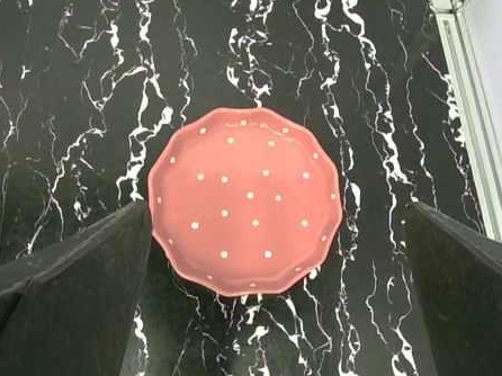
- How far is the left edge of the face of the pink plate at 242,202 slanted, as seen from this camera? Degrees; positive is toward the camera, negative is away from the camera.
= 5
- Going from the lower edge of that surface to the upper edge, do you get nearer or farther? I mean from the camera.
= Farther.
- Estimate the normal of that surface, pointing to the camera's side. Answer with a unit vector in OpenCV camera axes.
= [0.10, -0.26, -0.96]
